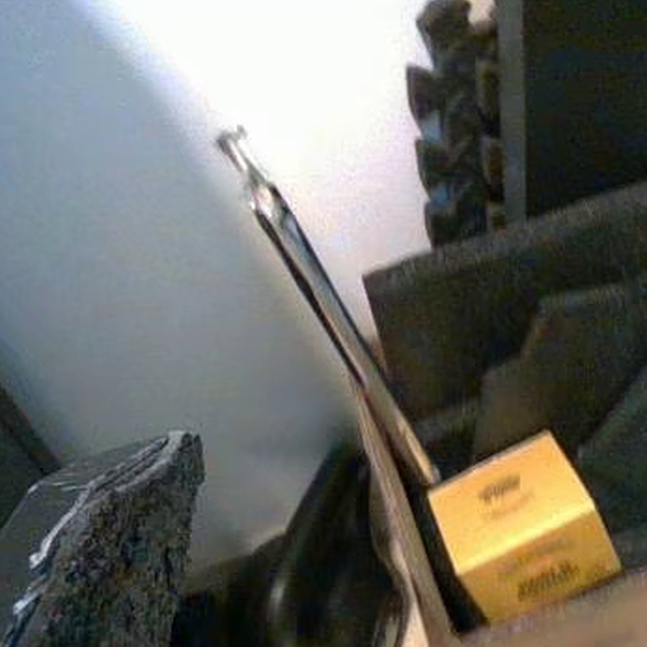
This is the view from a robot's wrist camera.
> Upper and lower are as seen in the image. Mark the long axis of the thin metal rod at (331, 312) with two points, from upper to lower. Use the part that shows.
(226, 131) and (431, 486)
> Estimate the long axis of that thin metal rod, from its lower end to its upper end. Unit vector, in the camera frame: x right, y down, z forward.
[-0.46, -0.78, -0.43]
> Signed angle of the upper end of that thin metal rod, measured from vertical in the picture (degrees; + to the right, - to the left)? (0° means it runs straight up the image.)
-30
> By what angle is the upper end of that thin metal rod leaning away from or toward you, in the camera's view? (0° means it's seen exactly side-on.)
27° toward.
